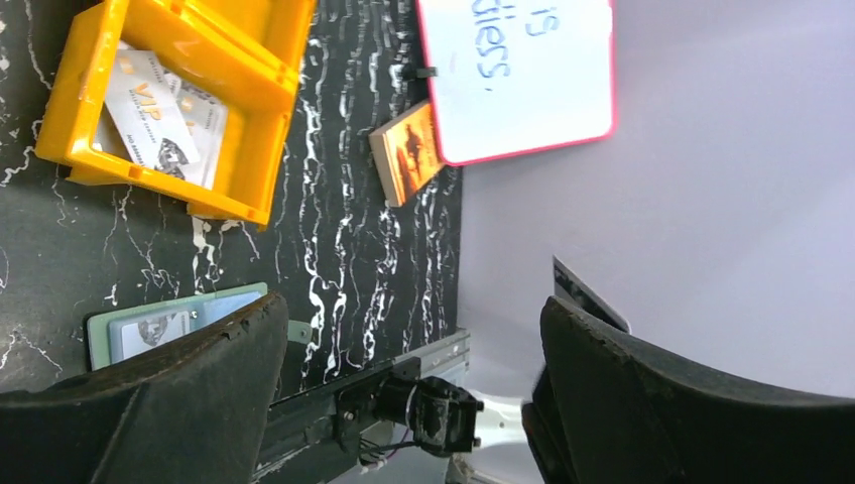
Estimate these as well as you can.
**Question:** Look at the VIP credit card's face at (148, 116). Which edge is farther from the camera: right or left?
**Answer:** The right edge.

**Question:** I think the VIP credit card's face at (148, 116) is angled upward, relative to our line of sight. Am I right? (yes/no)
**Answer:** Yes.

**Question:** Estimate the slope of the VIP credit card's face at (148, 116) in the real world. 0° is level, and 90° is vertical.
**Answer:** 13°.

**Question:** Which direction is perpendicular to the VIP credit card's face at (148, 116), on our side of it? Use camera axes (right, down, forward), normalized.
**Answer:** [0.88, -0.17, -0.44]

